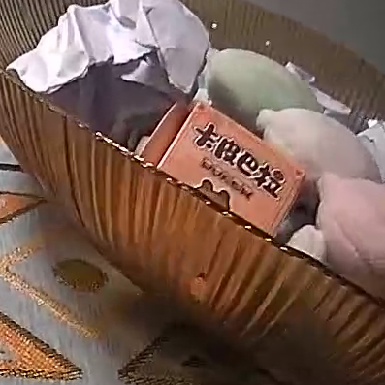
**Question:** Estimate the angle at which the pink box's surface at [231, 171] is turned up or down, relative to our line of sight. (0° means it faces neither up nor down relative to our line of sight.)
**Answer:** up by 26 degrees

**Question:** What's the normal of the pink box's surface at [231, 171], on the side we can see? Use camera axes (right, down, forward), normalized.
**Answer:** [0.16, -0.40, -0.90]

